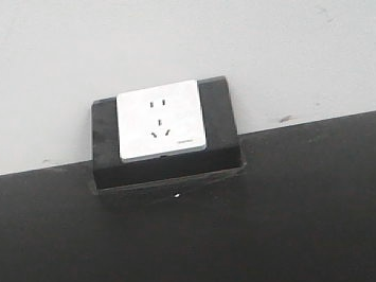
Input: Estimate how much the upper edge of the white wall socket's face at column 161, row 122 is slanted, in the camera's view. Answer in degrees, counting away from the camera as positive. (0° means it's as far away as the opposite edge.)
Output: 40
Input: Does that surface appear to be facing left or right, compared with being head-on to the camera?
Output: left
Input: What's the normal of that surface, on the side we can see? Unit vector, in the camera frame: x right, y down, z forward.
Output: [-0.14, -0.61, -0.78]
